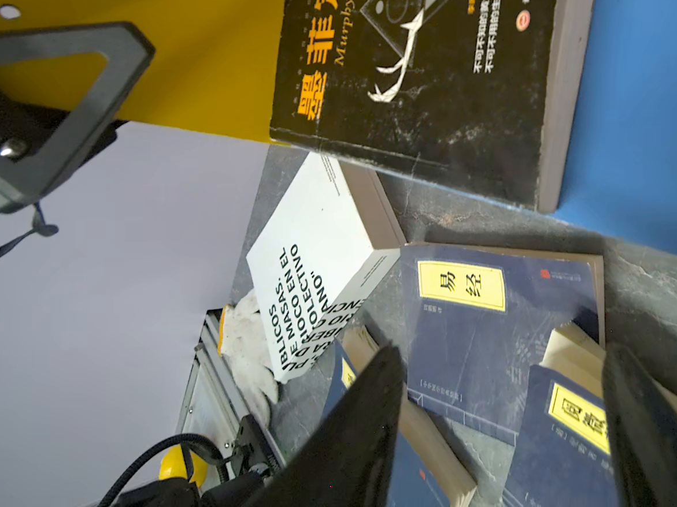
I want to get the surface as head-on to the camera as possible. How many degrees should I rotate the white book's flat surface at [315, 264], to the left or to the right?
Turn it 61 deg to the right
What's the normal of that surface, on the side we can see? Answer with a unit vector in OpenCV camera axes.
[-0.85, 0.04, -0.52]
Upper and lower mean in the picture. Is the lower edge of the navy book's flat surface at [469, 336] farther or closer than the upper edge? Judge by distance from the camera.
Farther
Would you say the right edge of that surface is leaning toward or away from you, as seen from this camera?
Toward me
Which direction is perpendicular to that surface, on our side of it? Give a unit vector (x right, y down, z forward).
[-0.84, 0.08, -0.53]
